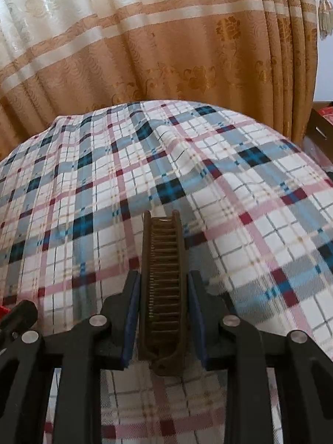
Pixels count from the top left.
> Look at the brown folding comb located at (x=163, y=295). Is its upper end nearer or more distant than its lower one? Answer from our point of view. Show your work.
Ends: upper (x=165, y=212); lower (x=161, y=376)
Axis, lower to upper (right, down, forward): (0.01, -0.77, 0.64)
Result: more distant
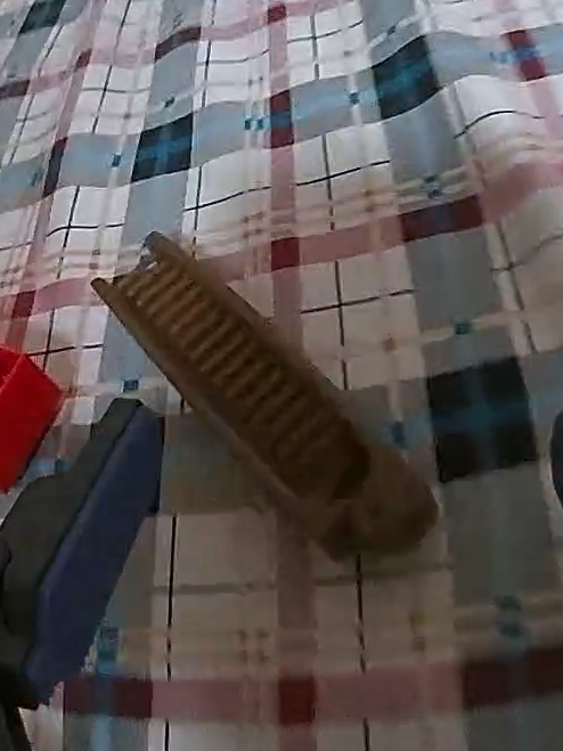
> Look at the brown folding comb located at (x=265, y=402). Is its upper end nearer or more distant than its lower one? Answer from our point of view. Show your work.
Ends: upper (x=127, y=250); lower (x=411, y=547)
Axis, lower to upper (right, down, forward): (-0.60, -0.60, 0.53)
Result: more distant
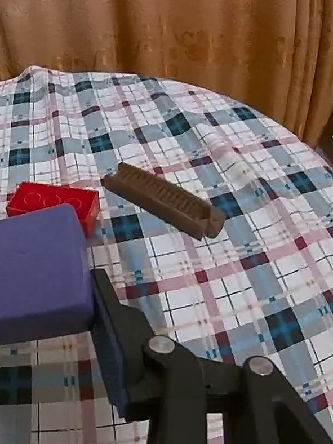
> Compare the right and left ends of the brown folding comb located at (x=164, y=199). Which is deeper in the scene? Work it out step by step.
Ends: right (x=219, y=232); left (x=107, y=168)
Axis, left to right (right, down, forward): (0.81, 0.47, -0.35)
Result: the left end
